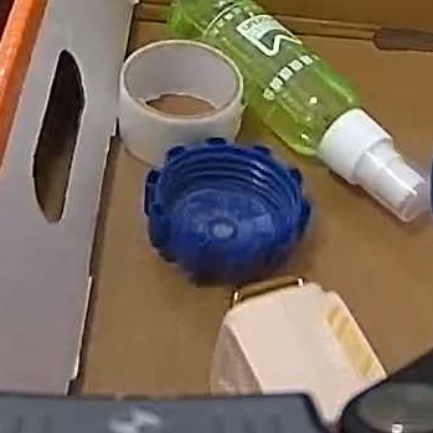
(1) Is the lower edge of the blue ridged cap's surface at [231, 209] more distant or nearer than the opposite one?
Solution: nearer
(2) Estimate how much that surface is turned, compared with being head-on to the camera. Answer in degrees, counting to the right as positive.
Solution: 5
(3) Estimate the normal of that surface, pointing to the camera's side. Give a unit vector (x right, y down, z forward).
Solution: x=0.06, y=-0.56, z=-0.83
